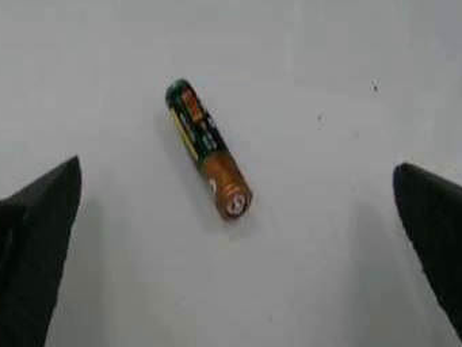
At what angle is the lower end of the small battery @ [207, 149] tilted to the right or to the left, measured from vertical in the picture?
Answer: 28° to the right
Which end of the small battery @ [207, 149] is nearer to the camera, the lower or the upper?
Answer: The lower end
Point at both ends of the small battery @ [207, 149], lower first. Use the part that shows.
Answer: [243, 214] and [172, 83]
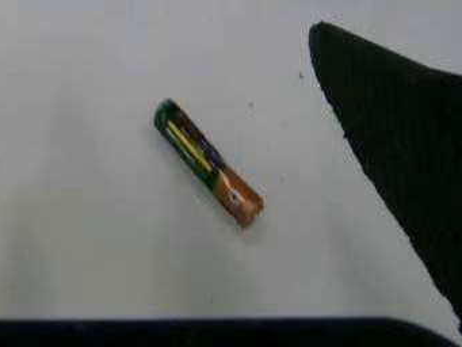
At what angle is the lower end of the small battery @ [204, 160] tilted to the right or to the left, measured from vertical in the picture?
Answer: 40° to the right
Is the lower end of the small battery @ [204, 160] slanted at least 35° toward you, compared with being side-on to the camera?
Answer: No
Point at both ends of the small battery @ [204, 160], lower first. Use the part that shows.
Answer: [254, 220] and [159, 106]
